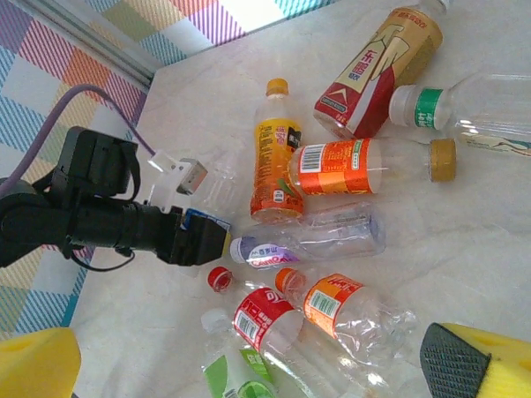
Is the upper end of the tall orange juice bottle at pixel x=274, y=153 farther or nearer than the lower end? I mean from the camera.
Farther.
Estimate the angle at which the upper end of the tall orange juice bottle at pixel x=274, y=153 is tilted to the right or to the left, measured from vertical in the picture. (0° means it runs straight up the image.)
1° to the right.
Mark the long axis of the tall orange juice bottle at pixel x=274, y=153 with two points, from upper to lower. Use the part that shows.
x=275, y=78 and x=273, y=223
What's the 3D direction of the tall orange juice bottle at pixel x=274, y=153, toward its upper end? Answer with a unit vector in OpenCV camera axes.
[0.02, -0.90, 0.43]
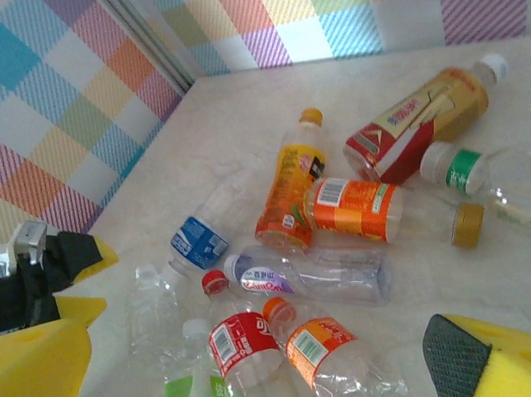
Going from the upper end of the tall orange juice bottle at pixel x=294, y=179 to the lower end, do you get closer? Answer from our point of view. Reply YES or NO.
YES
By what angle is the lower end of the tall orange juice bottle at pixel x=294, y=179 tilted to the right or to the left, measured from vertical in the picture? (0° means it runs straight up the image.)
18° to the left.
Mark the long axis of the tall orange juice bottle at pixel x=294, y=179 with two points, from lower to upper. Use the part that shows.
x=271, y=247 and x=317, y=109
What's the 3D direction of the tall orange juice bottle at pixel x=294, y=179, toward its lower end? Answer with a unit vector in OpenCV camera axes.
[-0.30, 0.81, -0.50]
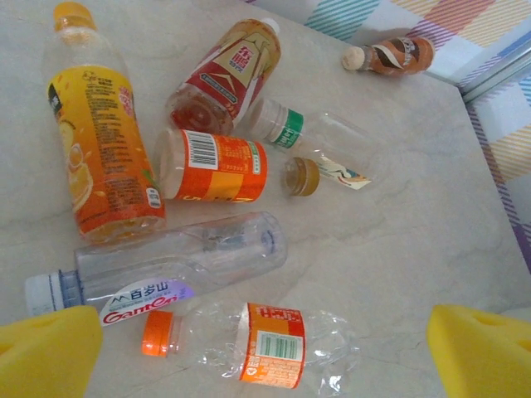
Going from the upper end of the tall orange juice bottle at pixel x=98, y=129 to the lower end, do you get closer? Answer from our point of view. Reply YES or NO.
YES
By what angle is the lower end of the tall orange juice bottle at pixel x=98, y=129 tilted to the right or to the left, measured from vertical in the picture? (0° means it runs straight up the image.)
13° to the right.
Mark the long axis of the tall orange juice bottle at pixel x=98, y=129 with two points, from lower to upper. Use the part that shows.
x=123, y=236 and x=69, y=1
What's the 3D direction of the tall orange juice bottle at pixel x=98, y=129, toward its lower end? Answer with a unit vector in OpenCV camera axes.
[0.33, 0.91, -0.26]
